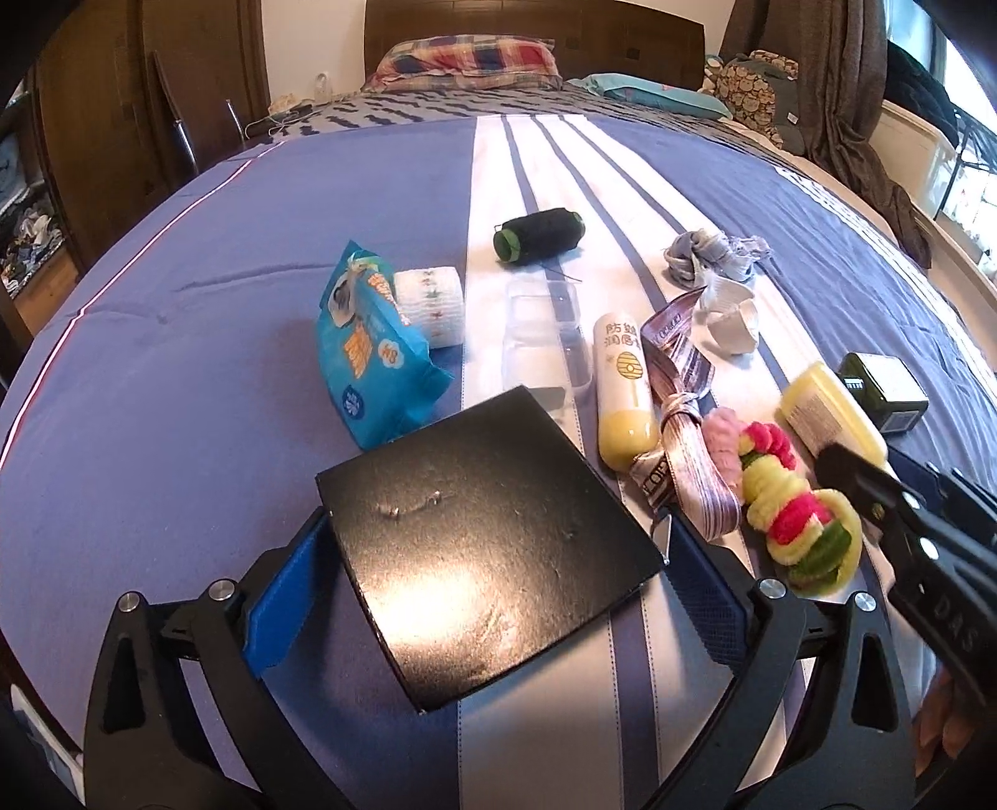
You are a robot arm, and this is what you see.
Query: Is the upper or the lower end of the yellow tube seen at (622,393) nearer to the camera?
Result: lower
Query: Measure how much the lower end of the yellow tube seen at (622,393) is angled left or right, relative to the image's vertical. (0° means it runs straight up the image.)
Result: 5° right
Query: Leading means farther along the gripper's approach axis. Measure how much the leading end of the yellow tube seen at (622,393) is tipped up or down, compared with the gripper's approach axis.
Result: 40° up
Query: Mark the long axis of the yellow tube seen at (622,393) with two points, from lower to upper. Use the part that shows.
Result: (627,475) and (613,312)
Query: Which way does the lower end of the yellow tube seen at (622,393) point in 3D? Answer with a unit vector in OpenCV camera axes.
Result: x=-0.12, y=0.82, z=-0.56
